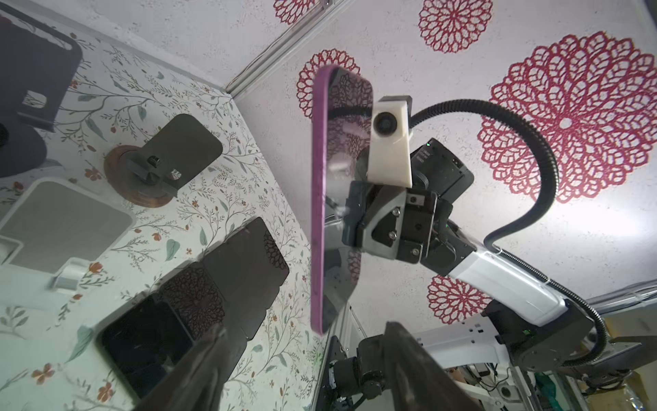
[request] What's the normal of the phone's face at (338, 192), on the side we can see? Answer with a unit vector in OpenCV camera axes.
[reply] (0.86, 0.18, -0.49)
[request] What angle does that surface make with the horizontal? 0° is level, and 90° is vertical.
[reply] 39°
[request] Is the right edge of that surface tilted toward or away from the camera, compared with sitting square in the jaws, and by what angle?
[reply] 54° away
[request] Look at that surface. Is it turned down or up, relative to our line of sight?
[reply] down
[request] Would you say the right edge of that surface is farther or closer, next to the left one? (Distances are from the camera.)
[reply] farther
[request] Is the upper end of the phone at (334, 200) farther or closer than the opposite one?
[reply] closer
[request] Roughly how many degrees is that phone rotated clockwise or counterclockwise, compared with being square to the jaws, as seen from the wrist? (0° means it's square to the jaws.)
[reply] 0°
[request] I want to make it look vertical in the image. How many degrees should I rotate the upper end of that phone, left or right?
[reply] turn it 2° left
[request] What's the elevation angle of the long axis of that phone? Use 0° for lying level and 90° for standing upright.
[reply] 32°
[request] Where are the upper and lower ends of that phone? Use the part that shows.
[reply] (337, 65) and (329, 335)
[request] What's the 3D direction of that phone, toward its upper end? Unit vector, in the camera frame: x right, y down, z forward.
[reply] (0.02, -0.95, -0.30)
